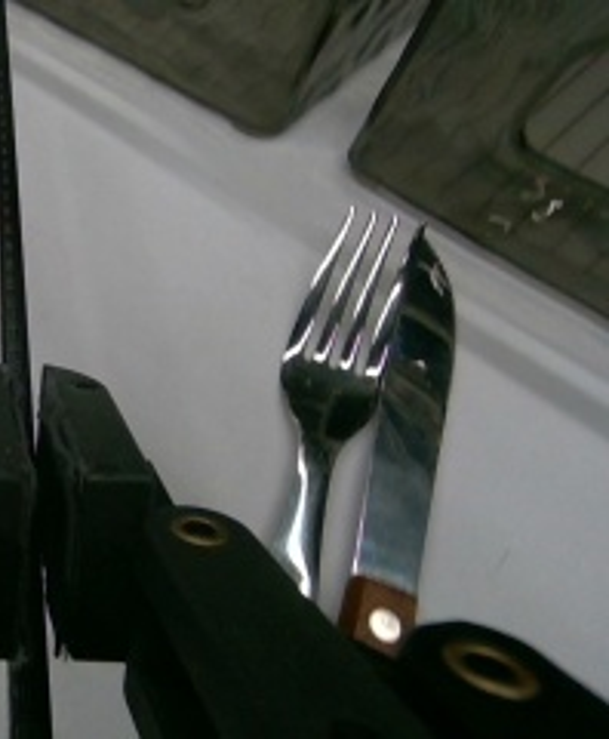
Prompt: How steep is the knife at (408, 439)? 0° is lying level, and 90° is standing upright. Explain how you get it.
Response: Ends: upper (436, 229); lower (378, 651)
Axis, lower to upper (right, down, forward): [0.17, -0.80, 0.58]
Up: [0.31, -0.49, -0.81]
Result: 2 degrees.

